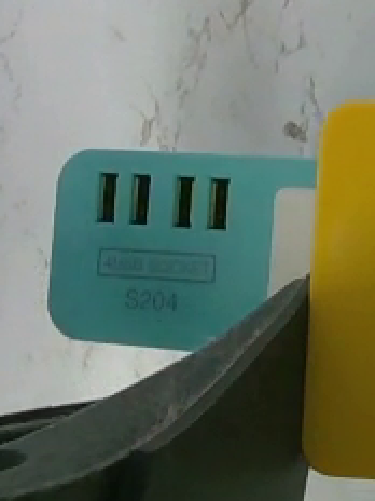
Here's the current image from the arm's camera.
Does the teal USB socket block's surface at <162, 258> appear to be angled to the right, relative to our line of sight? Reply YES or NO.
NO

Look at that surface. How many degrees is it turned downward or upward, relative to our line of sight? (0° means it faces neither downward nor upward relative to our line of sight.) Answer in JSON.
{"direction": "down", "degrees": 1}

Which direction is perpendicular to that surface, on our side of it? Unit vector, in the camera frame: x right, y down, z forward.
[-0.54, 0.00, -0.84]

